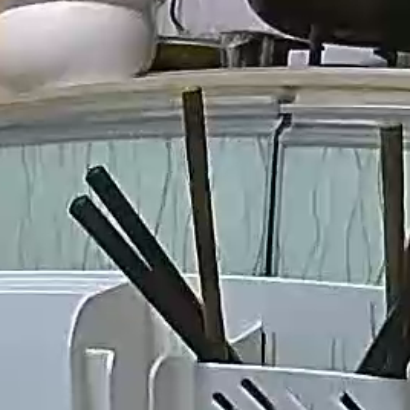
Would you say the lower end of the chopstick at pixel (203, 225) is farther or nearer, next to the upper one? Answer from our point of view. Farther.
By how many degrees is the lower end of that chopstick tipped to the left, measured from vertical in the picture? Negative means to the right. -6
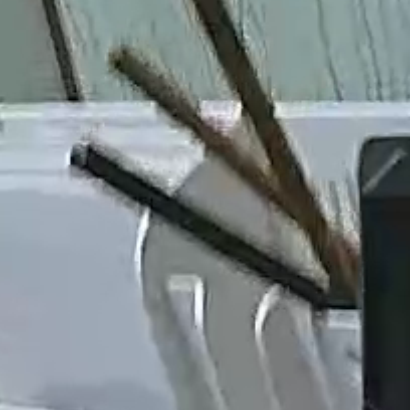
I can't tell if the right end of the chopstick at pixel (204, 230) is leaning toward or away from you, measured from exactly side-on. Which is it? Away.
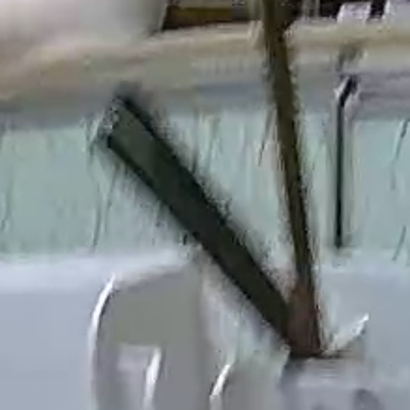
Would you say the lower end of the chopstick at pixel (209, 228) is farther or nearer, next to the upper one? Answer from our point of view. Farther.
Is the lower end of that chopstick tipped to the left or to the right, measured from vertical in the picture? Right.
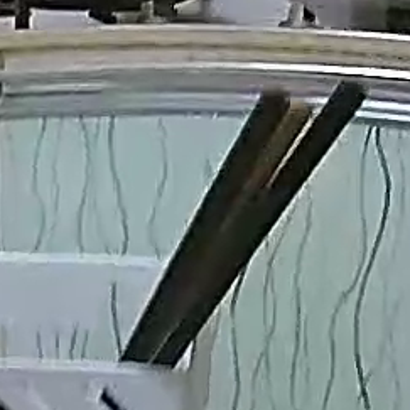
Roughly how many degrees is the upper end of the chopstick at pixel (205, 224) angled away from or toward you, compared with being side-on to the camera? 22° toward.
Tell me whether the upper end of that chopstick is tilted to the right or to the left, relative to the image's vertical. Right.
